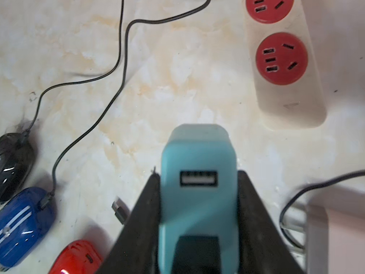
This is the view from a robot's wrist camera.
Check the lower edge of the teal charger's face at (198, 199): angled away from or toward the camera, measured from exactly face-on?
Away from the camera
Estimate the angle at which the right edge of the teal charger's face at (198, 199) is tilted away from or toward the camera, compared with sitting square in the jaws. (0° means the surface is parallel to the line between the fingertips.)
Toward the camera by 1 deg
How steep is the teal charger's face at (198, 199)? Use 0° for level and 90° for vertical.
20 deg
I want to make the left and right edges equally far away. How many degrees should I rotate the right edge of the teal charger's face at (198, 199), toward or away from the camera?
Turn it away from the camera by 2 deg
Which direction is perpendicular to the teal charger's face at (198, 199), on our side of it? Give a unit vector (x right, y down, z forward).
[-0.09, 0.17, -0.98]
